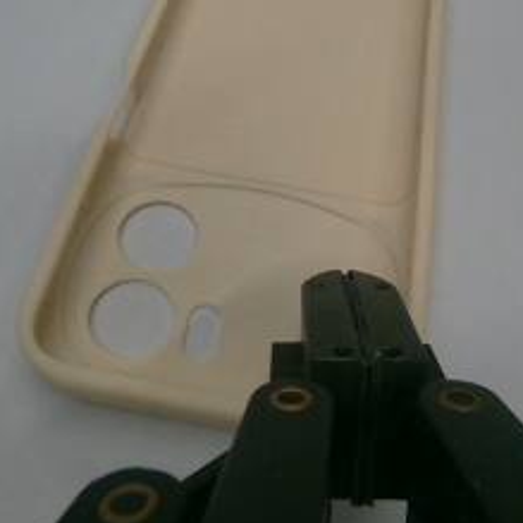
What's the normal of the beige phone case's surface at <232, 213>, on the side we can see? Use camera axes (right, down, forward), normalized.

(0.03, -0.45, -0.89)

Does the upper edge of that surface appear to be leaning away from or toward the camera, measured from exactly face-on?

Away from the camera

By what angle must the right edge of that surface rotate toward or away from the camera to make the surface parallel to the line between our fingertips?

Turn it toward the camera by 4 degrees

